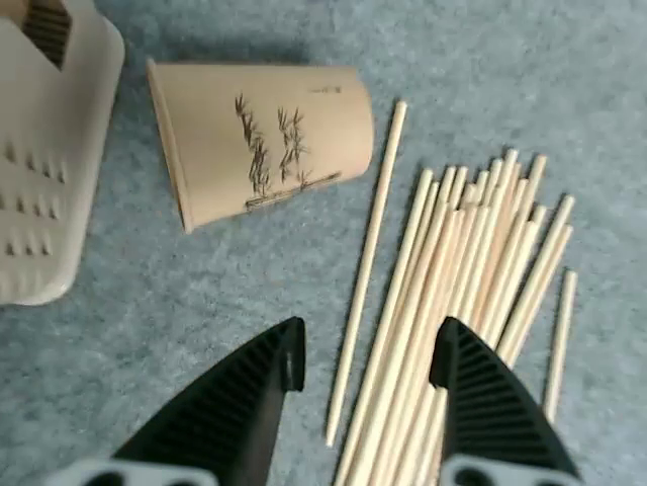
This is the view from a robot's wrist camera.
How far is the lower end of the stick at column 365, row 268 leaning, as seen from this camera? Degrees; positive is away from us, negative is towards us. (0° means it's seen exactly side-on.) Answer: -3
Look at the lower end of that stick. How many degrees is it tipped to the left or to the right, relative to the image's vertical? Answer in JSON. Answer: {"direction": "left", "degrees": 12}
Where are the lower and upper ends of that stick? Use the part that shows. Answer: column 328, row 442 and column 401, row 101
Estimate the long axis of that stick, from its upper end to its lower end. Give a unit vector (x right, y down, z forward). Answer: x=-0.22, y=0.97, z=-0.08
